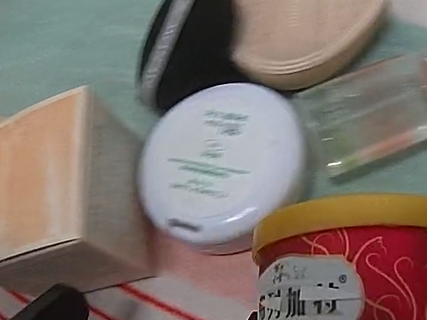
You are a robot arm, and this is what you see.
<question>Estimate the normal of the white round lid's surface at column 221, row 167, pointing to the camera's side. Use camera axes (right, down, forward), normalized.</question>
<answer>x=-0.38, y=-0.41, z=-0.83</answer>
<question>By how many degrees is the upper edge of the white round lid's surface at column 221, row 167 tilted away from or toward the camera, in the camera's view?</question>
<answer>Away by 25 deg.</answer>
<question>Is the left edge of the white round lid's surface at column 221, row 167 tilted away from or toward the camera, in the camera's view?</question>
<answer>Away.</answer>
